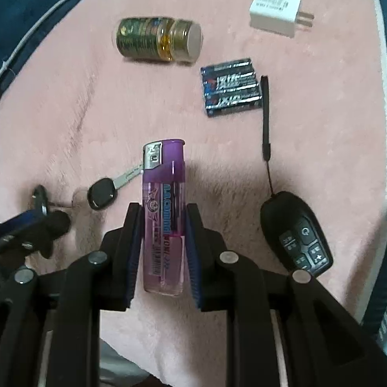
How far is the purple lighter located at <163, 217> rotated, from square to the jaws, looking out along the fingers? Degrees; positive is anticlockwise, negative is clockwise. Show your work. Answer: Ends: upper <163, 139>; lower <163, 295>
Axis, lower to upper (right, down, forward): [-0.01, -1.00, 0.02]
Fingers: [-0.13, -0.40, 0.90]
Result: 0
